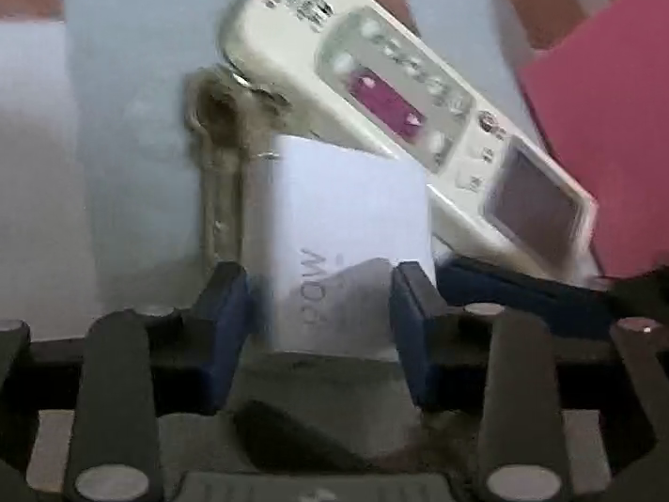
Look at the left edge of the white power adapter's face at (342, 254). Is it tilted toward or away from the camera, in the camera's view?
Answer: Toward the camera
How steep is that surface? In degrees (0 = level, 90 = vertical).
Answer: 2°
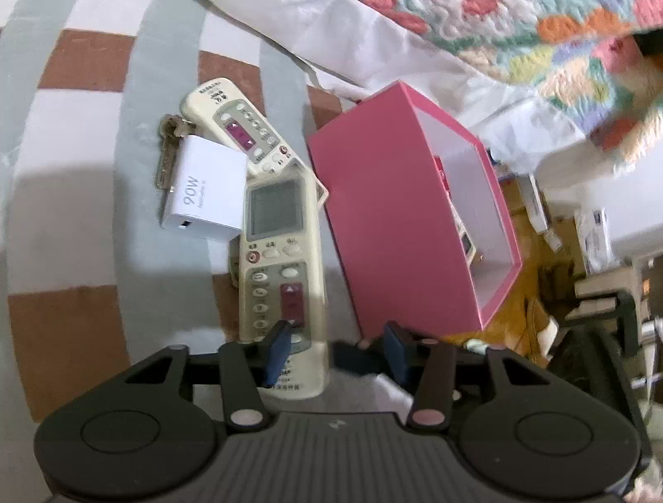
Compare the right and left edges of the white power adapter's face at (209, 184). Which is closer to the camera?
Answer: The left edge
